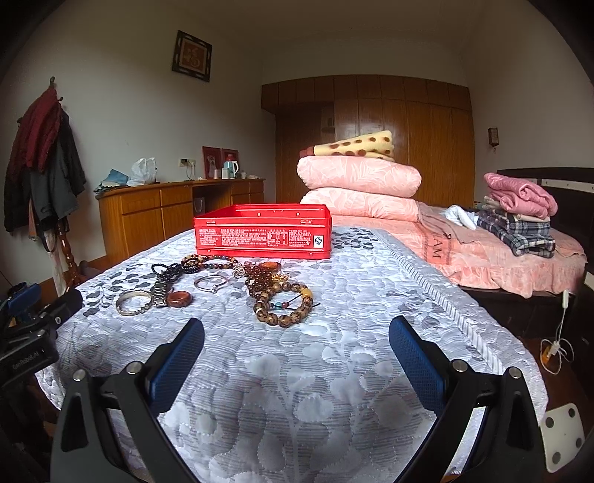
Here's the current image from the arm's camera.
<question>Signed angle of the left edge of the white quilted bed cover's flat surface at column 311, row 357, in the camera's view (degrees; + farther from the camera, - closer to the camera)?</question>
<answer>-2</answer>
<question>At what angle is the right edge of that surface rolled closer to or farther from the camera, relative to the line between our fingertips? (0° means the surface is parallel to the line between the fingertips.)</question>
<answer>0 degrees</answer>
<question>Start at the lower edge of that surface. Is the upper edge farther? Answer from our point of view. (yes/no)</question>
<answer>yes</answer>
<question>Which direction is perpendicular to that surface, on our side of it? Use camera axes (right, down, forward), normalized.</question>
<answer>x=0.00, y=-0.97, z=-0.25</answer>
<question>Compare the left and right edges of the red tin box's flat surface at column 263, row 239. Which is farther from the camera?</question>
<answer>left</answer>
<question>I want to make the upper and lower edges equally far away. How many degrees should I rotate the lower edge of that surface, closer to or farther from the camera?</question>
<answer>turn it closer to the camera by 14 degrees</answer>
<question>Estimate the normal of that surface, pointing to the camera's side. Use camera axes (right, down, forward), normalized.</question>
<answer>x=-0.08, y=0.25, z=-0.97</answer>
